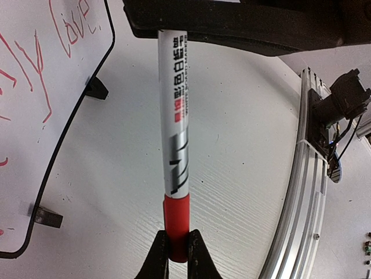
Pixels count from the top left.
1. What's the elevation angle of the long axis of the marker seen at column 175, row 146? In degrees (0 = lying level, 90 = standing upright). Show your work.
Ends: upper column 171, row 30; lower column 180, row 262
Axis, lower to upper (right, down, forward): [-0.02, -0.94, -0.33]
Up: [0.37, -0.41, -0.83]
Result: 41 deg
